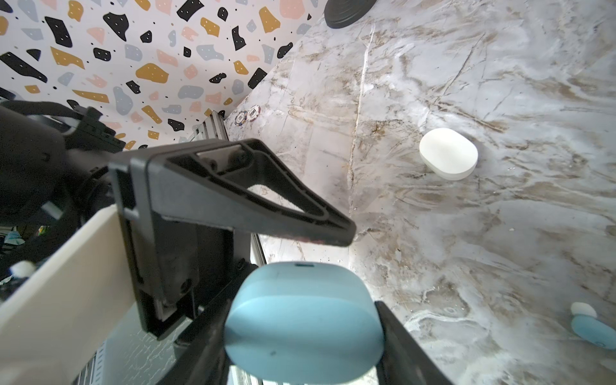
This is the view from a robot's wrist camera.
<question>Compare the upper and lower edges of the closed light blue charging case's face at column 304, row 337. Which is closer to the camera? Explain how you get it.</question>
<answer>Normal (right, down, forward): (0.00, 0.21, -0.98)
Result: Upper</answer>
